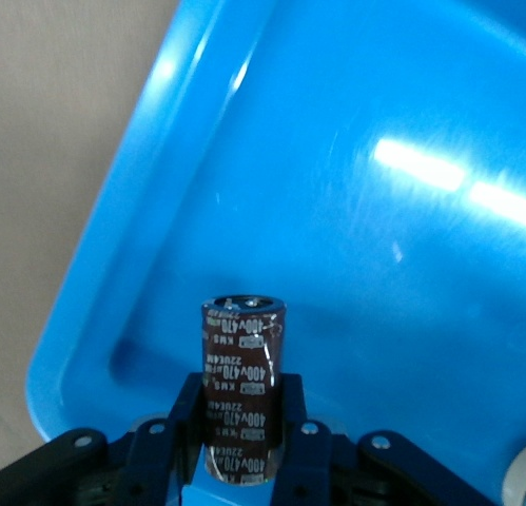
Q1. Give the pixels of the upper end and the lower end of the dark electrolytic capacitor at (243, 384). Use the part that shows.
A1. (242, 295) and (243, 484)

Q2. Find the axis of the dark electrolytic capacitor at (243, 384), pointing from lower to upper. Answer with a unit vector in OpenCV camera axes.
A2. [0.00, -1.00, -0.09]

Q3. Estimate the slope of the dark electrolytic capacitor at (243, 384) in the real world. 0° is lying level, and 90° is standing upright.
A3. 6°.

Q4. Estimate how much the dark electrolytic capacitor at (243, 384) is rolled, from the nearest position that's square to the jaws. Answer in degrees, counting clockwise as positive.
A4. 1

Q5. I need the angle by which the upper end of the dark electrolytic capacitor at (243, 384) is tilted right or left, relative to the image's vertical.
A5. 0°.

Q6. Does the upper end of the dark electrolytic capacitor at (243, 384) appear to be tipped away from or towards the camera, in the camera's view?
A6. Towards the camera.

